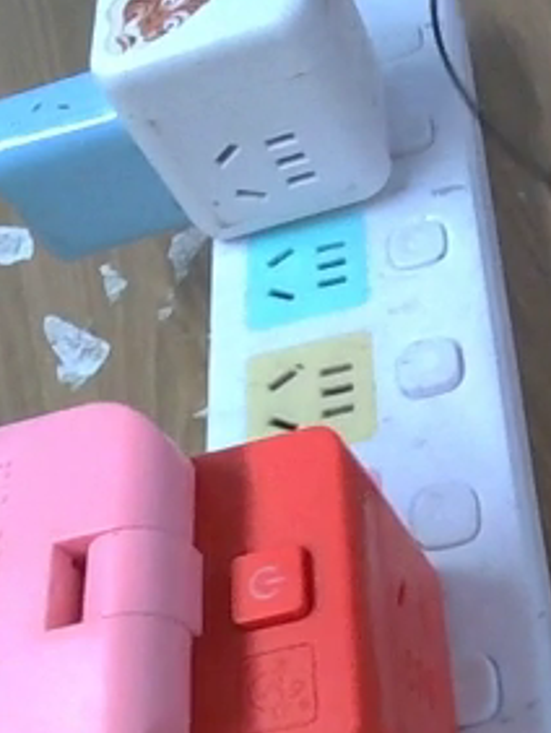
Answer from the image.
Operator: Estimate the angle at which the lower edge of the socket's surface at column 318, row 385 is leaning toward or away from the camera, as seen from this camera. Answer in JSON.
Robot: {"direction": "toward", "degrees": 37}
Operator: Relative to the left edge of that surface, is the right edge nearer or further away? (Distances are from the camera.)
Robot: nearer
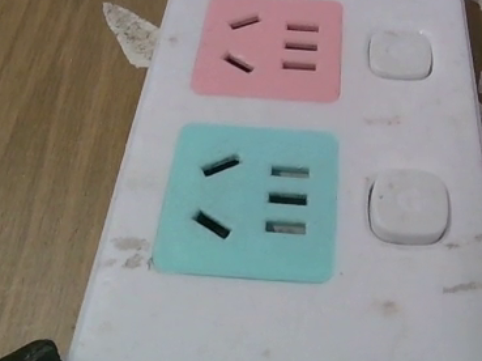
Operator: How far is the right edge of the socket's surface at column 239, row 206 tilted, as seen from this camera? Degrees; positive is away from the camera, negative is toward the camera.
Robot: -6
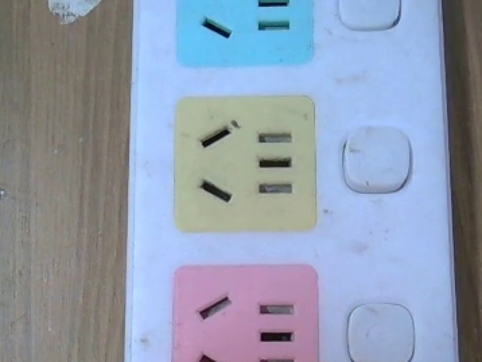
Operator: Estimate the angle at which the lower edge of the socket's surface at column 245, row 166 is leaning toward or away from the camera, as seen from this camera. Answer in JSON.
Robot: {"direction": "toward", "degrees": 23}
